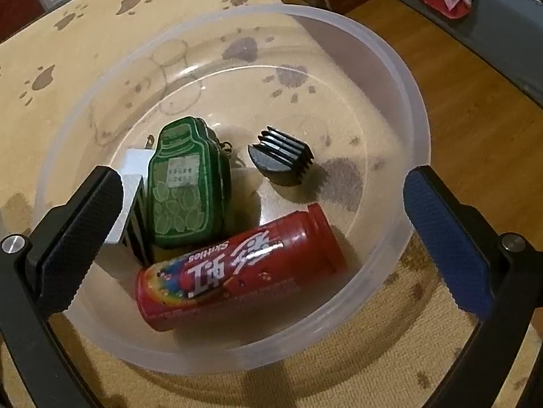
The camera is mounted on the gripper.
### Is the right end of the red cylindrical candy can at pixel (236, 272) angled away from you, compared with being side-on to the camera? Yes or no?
no

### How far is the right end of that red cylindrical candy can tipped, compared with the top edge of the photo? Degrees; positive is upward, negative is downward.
19

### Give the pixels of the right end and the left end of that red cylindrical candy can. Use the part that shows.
(333, 233) and (135, 300)

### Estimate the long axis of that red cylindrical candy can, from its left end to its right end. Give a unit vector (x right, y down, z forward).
[0.91, -0.39, -0.10]

